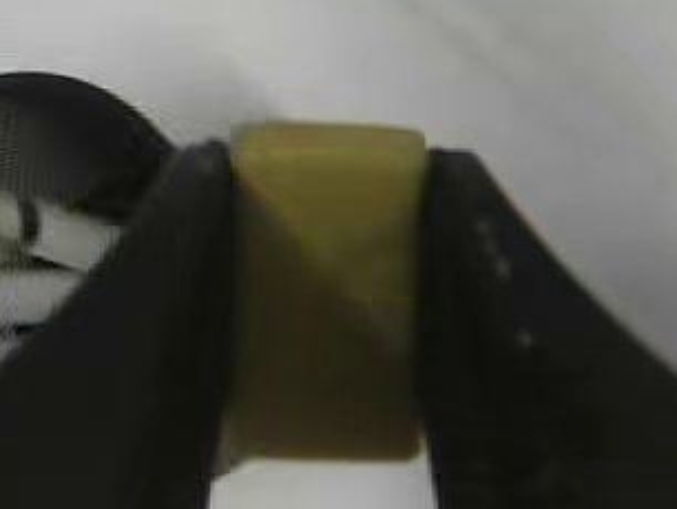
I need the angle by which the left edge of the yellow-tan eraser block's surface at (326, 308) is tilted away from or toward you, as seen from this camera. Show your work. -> Normal (right, down, forward): (0.04, 0.36, -0.93)
Result: Toward me by 2°.
